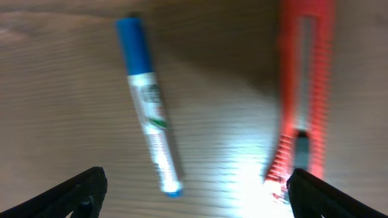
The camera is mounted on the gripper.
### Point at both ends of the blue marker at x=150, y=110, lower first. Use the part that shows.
x=174, y=198 and x=126, y=18

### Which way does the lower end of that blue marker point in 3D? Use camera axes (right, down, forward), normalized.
[0.22, 0.96, 0.18]

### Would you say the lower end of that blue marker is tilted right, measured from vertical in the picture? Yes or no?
yes

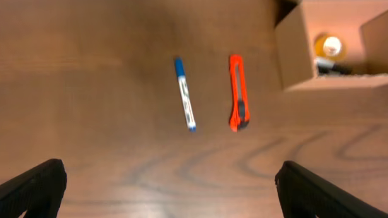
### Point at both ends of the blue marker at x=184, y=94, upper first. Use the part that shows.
x=177, y=57 and x=192, y=131

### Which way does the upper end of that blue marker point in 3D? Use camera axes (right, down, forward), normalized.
[-0.19, -0.98, 0.09]

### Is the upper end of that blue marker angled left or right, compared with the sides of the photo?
left

